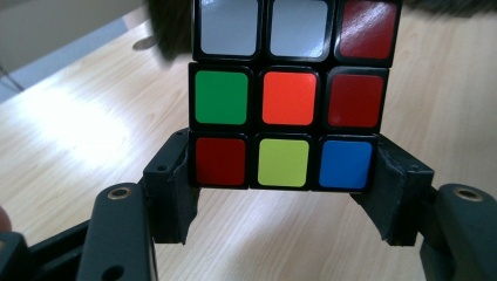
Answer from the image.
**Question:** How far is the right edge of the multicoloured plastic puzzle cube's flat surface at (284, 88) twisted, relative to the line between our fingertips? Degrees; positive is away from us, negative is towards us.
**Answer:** -2

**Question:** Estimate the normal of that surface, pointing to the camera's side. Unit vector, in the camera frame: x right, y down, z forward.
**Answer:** [-0.03, 0.24, -0.97]

